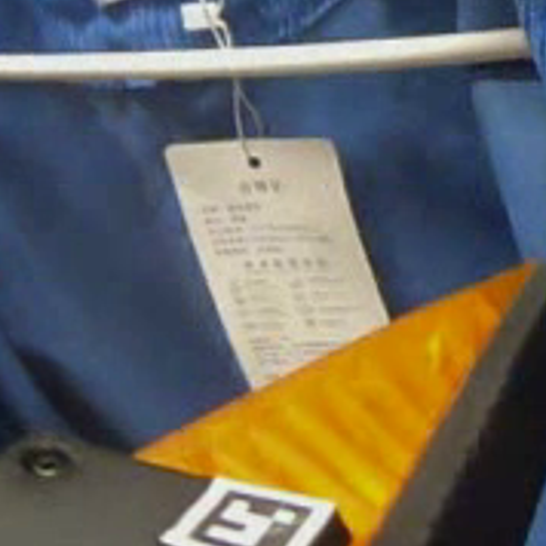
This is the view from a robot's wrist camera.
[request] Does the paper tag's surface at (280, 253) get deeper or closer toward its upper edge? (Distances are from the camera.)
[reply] closer
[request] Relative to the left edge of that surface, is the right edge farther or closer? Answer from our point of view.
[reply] closer
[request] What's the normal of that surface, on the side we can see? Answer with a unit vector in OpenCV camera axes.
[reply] [-0.33, 0.40, -0.86]
